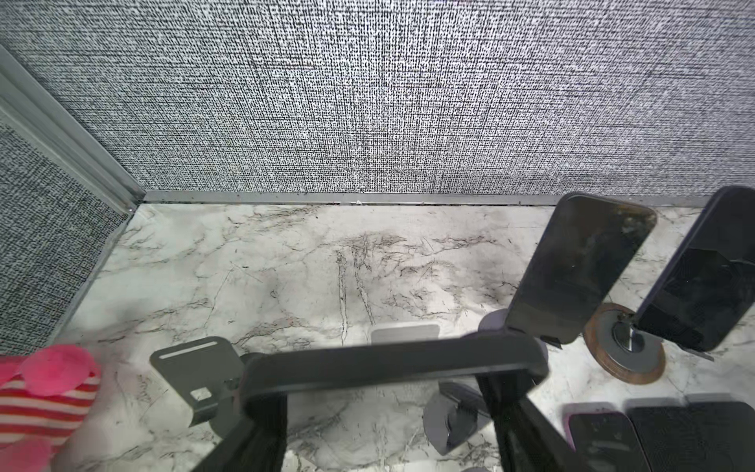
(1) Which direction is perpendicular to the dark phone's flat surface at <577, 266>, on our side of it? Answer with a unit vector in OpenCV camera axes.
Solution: (-0.31, 0.46, -0.83)
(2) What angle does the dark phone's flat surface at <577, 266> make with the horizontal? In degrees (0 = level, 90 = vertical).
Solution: 64 degrees.
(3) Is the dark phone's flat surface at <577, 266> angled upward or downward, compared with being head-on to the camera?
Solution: Down.
